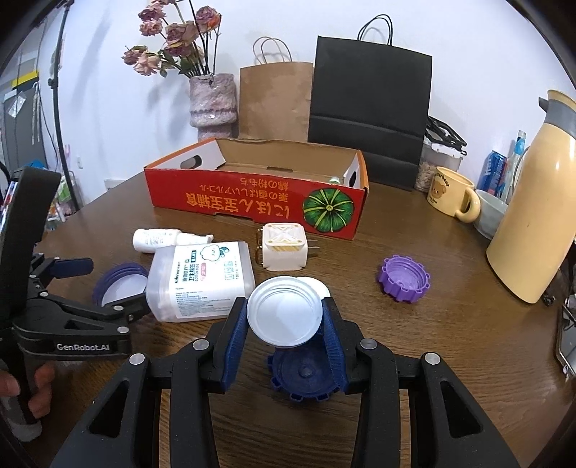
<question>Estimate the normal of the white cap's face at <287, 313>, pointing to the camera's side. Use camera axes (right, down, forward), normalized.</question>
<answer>(-0.04, -0.63, -0.78)</answer>
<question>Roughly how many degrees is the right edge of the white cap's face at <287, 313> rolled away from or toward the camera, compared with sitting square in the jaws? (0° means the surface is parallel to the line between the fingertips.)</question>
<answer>toward by 3 deg</answer>
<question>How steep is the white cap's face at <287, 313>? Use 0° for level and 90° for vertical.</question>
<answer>17 deg</answer>
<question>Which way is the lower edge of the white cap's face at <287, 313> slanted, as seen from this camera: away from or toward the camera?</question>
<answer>toward</answer>
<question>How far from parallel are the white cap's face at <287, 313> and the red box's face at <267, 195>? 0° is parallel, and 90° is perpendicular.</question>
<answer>76 deg</answer>
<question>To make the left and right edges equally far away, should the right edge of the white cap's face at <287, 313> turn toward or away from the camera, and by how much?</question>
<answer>turn it away from the camera by 3 deg</answer>
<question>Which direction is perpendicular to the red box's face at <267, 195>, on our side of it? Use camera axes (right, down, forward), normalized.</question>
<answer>(-0.25, 0.58, -0.77)</answer>
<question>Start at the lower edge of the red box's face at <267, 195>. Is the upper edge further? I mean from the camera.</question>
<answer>no</answer>
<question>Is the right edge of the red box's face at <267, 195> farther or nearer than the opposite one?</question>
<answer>nearer</answer>
